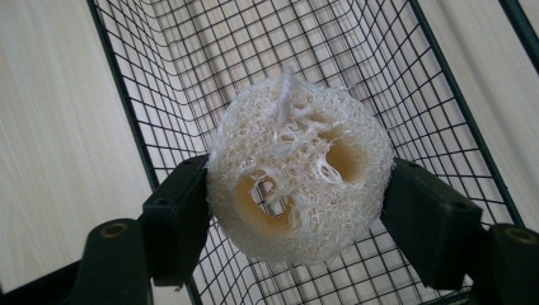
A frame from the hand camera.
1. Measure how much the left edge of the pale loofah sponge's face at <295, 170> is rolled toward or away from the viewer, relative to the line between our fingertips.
Toward by 2°
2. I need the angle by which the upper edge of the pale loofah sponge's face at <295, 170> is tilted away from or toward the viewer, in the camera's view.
Toward by 10°
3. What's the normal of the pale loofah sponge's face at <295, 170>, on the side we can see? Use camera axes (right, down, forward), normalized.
(0.04, 0.11, -0.99)
